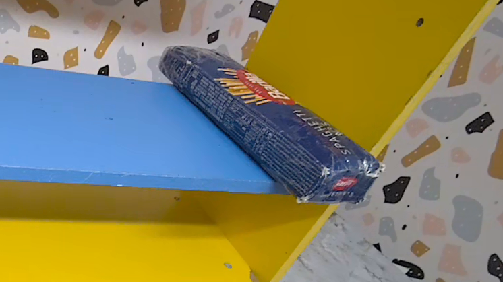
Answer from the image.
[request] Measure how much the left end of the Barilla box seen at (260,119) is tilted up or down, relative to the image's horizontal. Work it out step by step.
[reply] Ends: left (168,45); right (360,200)
Result: 39 deg up.
